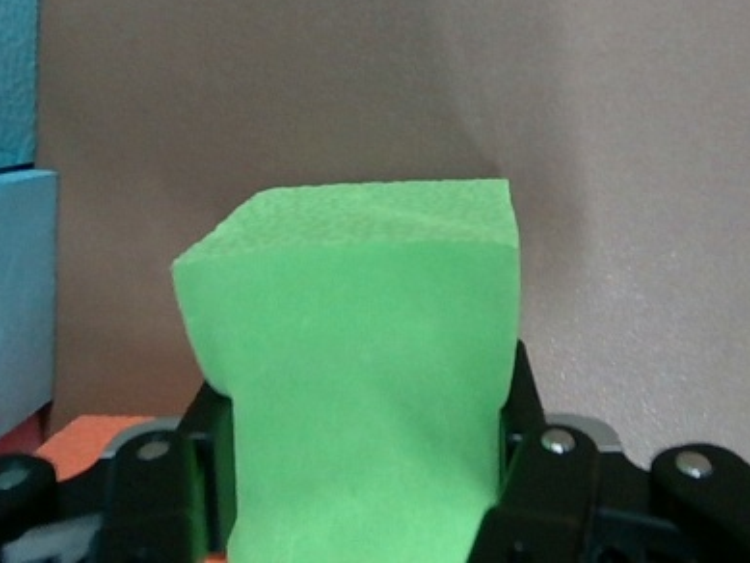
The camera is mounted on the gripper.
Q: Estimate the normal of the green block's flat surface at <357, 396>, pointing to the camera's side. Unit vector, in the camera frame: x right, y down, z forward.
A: x=-0.11, y=0.31, z=-0.95
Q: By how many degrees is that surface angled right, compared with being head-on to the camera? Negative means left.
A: -8
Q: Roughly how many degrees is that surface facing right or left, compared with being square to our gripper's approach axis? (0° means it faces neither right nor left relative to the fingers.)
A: left by 3°
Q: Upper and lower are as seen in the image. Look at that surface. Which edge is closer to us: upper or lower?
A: the upper edge
